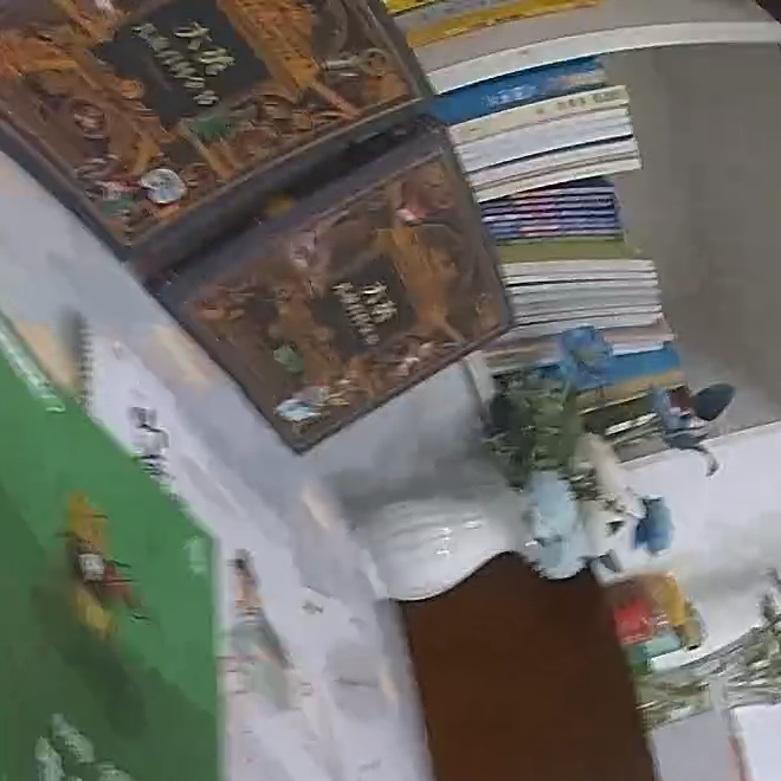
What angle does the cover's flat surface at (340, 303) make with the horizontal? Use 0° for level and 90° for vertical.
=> 78°
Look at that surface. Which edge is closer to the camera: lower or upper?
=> upper
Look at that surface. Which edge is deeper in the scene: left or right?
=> right
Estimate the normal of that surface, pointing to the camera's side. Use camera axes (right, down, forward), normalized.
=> x=0.47, y=0.55, z=-0.69
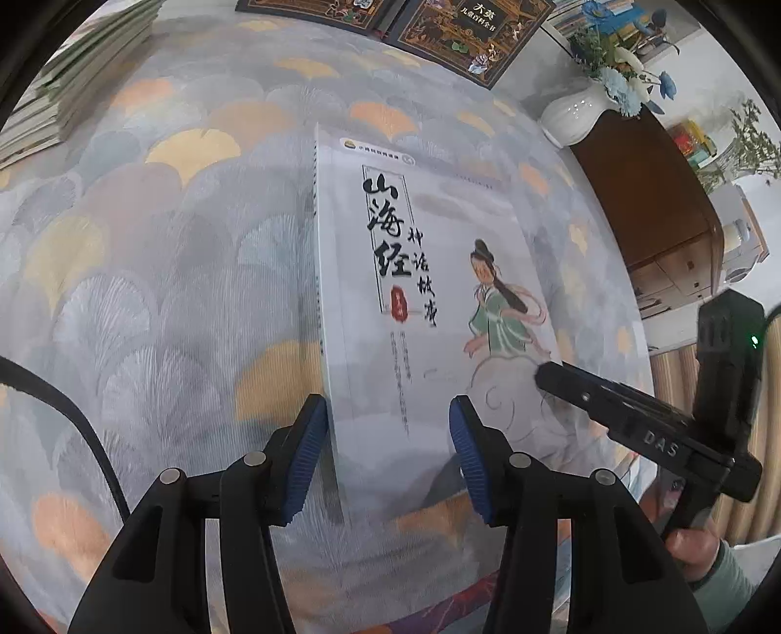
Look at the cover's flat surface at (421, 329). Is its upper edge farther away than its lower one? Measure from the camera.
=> yes
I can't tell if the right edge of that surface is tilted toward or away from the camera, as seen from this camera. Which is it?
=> away
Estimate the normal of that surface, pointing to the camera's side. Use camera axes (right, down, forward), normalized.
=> x=0.44, y=-0.29, z=-0.85
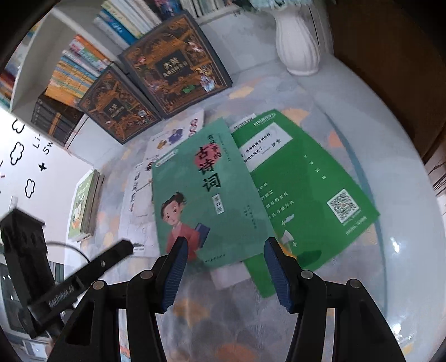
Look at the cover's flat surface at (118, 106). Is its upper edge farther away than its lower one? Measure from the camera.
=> no
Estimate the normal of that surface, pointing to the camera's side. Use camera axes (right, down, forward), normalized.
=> x=0.00, y=0.85, z=-0.52
